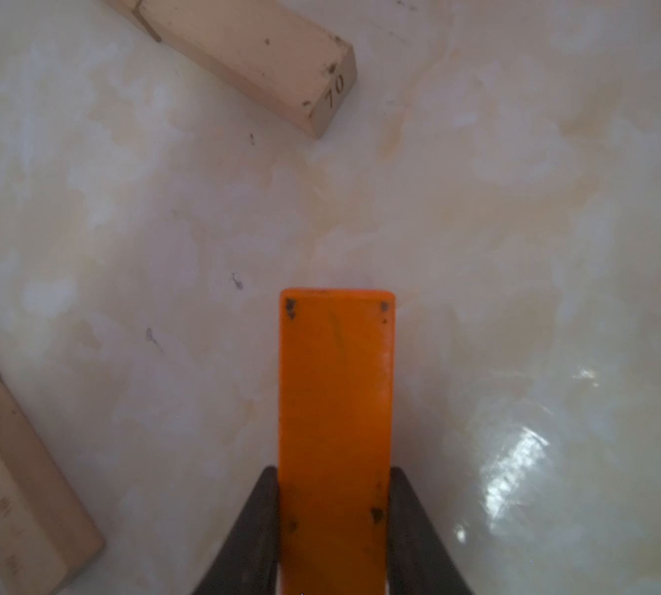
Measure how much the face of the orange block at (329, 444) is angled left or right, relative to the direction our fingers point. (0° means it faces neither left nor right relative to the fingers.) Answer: Left by 1°.
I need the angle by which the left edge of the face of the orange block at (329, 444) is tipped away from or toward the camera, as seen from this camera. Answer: Away from the camera by 2°.
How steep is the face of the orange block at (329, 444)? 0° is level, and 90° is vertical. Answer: 11°.
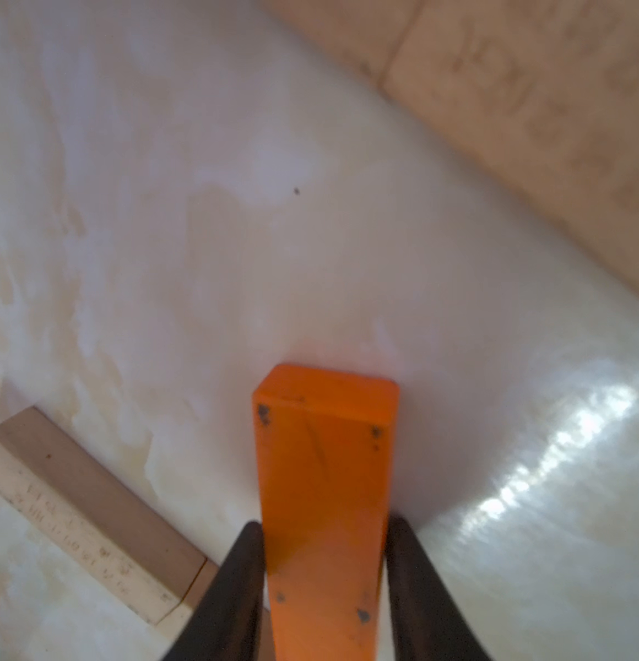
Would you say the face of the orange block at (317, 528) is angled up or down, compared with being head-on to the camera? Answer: Down.
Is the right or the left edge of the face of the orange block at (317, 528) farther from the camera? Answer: The left edge.
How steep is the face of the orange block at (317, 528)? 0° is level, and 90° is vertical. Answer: 2°.
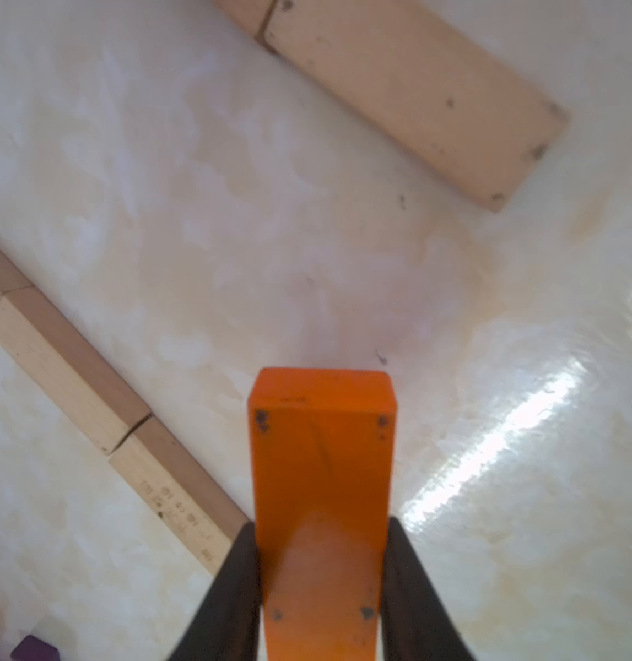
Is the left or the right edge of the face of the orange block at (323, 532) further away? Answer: The left edge.
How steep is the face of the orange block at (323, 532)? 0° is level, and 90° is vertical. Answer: 9°.
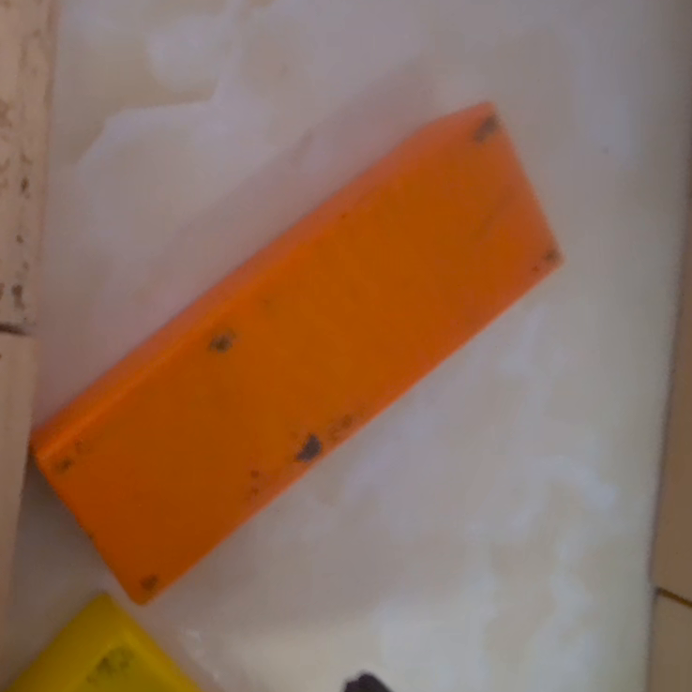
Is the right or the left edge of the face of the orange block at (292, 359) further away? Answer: The right edge.
